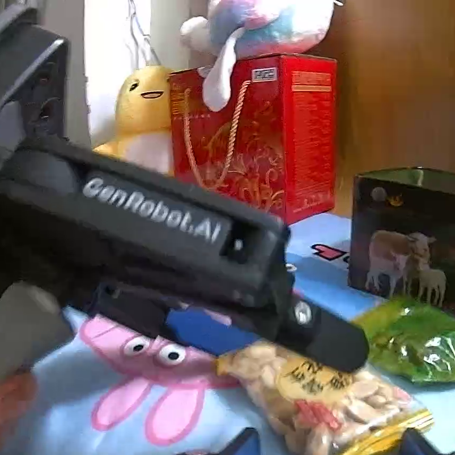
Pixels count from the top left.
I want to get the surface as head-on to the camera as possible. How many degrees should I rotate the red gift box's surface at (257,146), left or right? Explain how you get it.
Normal (right, down, forward): x=-0.71, y=0.28, z=-0.64
Result: turn it right by 42 deg
